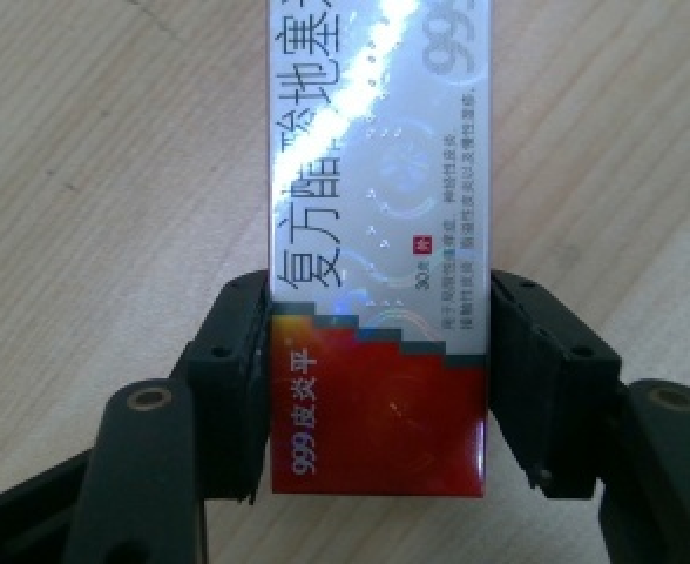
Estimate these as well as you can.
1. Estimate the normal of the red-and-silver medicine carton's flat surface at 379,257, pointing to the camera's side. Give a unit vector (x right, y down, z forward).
(-0.02, 0.06, -1.00)
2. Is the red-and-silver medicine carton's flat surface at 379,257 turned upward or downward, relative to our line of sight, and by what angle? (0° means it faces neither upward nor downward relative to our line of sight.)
downward by 1 degree
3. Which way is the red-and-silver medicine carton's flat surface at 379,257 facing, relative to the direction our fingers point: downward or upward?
upward
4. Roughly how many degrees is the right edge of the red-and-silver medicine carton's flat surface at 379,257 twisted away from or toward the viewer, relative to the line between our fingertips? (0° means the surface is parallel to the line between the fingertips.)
toward the viewer by 4 degrees
